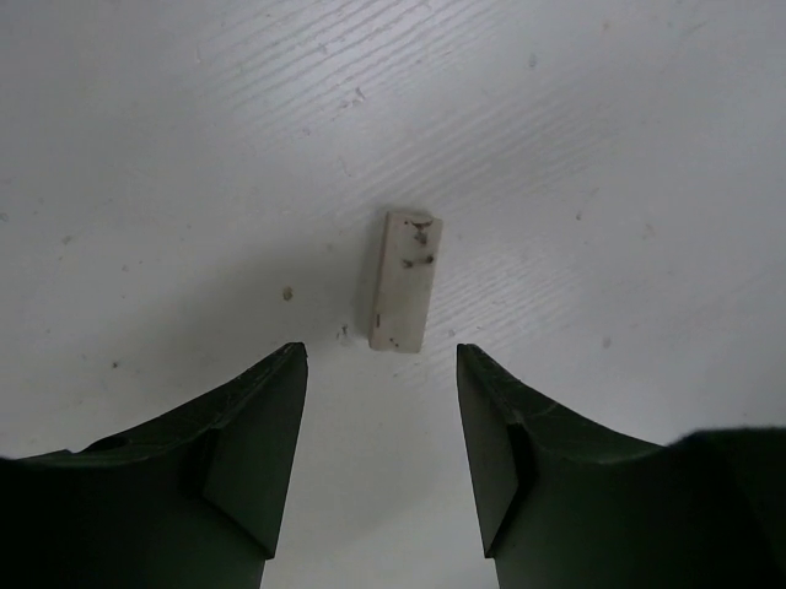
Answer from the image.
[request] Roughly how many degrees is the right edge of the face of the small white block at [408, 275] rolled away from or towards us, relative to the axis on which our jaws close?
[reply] 7° away
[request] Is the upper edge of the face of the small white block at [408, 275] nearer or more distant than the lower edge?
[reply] nearer
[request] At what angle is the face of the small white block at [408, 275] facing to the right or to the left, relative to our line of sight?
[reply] 9° right
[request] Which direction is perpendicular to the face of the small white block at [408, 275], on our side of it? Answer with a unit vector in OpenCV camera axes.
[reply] [0.11, 0.32, -0.94]
